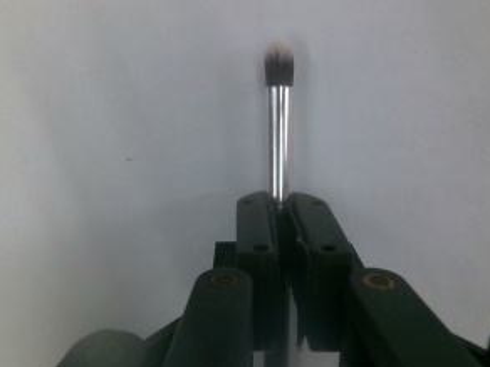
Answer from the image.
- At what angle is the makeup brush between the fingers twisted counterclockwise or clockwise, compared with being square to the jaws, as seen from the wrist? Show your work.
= Ends: upper (278, 41); lower (278, 205)
Axis, lower to upper (right, down, forward): x=-0.02, y=-0.99, z=-0.14
Fingers: x=0.00, y=-0.26, z=0.96
Result: 1° counterclockwise
